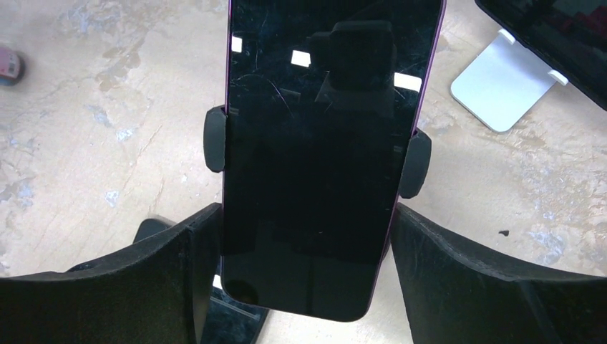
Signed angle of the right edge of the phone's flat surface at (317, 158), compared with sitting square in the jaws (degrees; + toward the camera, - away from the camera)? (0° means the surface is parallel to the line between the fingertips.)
6
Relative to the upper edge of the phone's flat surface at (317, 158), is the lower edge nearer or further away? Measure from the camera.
Further away
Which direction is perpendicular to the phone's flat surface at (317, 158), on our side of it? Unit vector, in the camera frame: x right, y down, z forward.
[-0.12, 0.32, -0.94]
